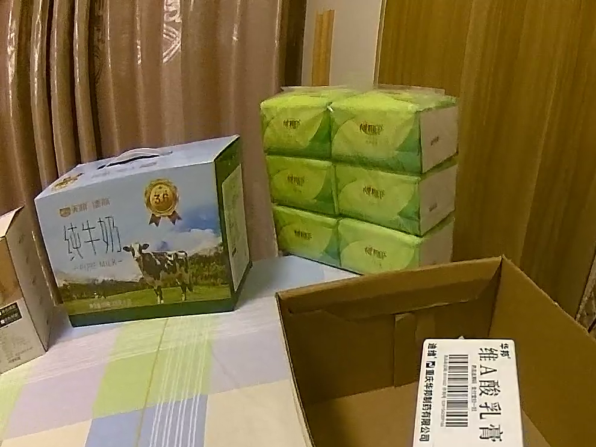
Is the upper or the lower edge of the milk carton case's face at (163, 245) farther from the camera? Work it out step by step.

Normal (right, down, forward): x=-0.10, y=0.36, z=-0.93
Result: lower

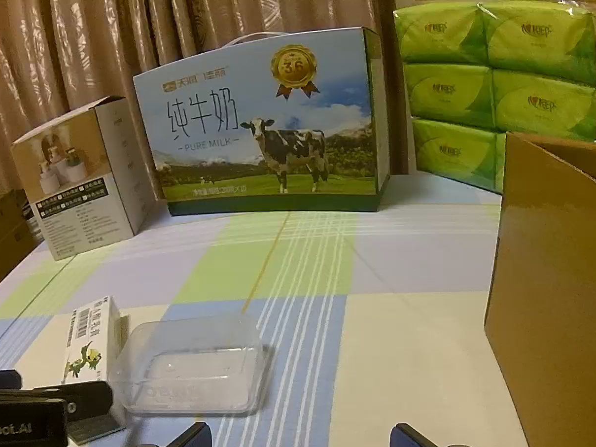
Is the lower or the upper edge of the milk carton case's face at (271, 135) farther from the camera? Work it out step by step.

Normal (right, down, forward): x=-0.30, y=0.41, z=-0.86
Result: lower

